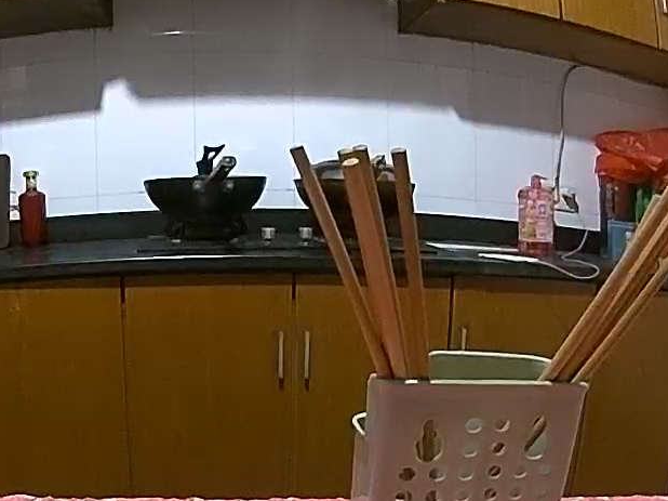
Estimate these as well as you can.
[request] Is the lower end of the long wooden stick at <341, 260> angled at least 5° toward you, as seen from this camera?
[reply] no
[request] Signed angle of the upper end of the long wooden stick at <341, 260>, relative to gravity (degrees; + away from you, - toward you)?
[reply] -13
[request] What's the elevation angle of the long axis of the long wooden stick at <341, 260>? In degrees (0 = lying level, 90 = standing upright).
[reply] 65°
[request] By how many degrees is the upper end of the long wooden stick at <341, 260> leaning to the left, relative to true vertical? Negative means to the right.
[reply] 23
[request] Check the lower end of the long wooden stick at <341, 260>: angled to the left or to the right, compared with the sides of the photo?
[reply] right
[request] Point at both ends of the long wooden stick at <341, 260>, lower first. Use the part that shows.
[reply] <384, 375> and <295, 147>
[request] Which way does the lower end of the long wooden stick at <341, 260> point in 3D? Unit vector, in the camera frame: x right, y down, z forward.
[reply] [0.34, 0.90, 0.25]
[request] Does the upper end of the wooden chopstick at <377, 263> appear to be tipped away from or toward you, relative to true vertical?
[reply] toward
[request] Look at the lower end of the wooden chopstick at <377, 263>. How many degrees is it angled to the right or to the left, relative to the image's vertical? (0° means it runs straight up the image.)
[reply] right by 12°
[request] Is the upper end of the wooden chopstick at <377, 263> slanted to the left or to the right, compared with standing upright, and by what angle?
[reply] left by 14°
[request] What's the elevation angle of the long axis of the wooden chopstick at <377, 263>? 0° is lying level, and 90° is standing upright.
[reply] 63°
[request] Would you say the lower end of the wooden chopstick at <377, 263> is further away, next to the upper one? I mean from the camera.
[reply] yes
